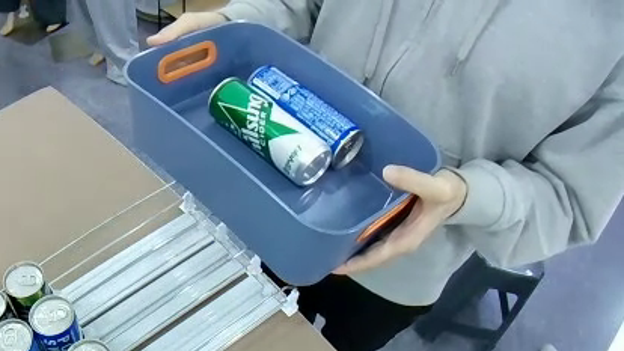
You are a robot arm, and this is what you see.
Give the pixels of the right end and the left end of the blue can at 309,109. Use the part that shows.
362,149 and 254,71
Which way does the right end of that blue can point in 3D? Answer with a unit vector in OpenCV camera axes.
(0.75, 0.60, -0.28)
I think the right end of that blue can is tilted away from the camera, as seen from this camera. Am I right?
No.
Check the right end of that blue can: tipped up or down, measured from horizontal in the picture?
Down.
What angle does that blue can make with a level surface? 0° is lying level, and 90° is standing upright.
4°.
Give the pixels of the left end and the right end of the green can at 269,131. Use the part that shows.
214,90 and 322,174
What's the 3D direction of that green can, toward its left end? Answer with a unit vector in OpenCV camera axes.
(-0.73, -0.61, 0.31)
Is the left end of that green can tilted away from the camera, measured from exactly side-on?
Yes.
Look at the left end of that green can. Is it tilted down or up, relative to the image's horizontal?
Up.
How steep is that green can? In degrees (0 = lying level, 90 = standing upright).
3°.
